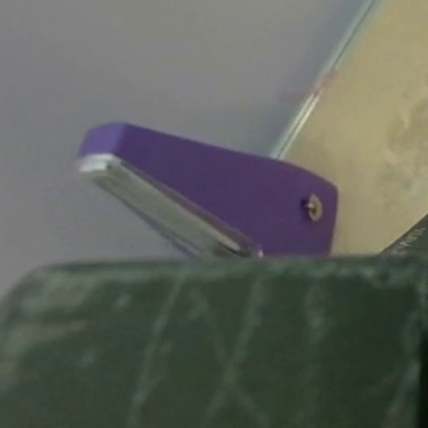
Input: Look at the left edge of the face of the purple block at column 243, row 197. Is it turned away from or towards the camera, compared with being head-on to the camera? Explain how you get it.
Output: Normal (right, down, forward): x=0.60, y=-0.13, z=-0.79
Result: towards
